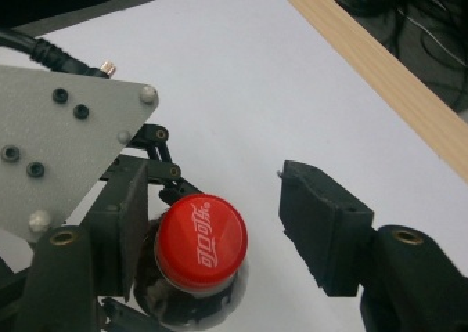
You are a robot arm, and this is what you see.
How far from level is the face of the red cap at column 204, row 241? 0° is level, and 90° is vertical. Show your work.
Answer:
Normal (right, down, forward): (0.22, -0.37, -0.90)
Up: (0.17, -0.42, -0.89)
Result: 4 degrees
